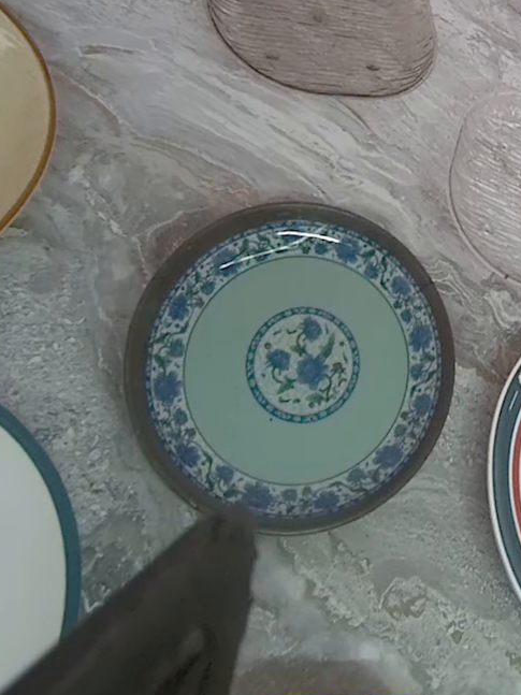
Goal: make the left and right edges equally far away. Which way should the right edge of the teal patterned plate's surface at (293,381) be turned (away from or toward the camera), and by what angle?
Turn it 14° toward the camera.
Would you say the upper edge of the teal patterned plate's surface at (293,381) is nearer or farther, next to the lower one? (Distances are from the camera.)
Farther.
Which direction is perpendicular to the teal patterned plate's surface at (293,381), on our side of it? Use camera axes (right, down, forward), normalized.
[0.20, -0.34, -0.92]
